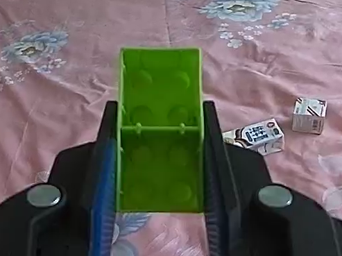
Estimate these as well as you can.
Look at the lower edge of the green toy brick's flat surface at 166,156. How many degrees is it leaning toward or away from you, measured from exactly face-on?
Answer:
toward by 1°
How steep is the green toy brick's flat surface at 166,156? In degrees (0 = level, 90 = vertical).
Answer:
44°
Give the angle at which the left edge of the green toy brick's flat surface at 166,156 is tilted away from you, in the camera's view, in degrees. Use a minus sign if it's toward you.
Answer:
1
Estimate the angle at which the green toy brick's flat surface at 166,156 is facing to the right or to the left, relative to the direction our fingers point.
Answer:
left by 3°
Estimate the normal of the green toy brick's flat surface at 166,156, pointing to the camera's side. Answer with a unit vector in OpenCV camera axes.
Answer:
[-0.01, -0.09, -1.00]
